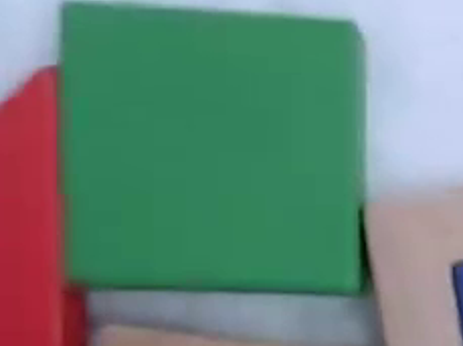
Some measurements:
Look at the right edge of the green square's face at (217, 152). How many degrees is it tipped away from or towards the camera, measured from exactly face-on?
towards by 18°
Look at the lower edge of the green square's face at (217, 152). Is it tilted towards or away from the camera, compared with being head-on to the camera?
towards
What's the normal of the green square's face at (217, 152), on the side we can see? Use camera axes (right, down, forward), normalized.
[-0.30, -0.13, -0.95]
